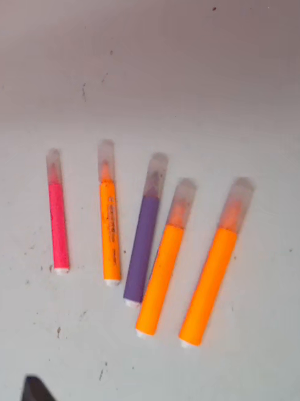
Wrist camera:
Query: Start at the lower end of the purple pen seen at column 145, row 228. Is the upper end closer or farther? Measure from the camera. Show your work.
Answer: Ends: upper column 159, row 153; lower column 131, row 305
Axis, lower to upper (right, down, forward): (0.18, -0.96, 0.20)
Result: Farther.
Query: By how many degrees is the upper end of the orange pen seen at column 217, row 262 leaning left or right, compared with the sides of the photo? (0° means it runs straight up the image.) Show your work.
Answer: Ends: upper column 246, row 179; lower column 188, row 344
Result: Right by 19°.
